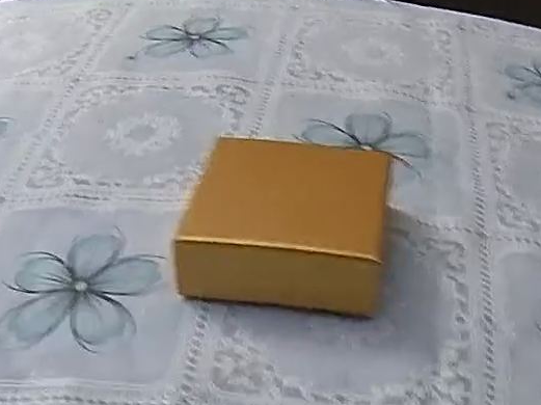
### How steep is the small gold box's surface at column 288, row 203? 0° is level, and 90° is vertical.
1°

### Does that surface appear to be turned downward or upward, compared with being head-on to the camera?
up

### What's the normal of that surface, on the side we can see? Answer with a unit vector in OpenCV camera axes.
x=0.02, y=-0.79, z=-0.62

